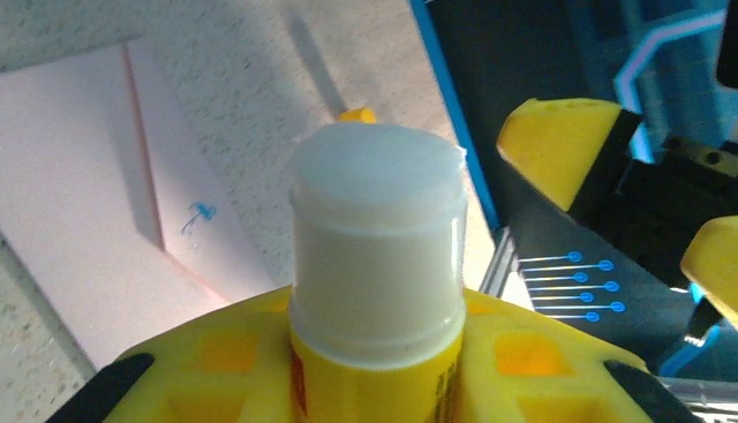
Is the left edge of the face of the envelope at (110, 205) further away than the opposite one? No.
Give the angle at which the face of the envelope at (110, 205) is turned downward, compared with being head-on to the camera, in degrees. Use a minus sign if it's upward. -7
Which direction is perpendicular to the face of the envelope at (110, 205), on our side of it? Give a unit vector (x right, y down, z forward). [0.81, -0.12, -0.58]
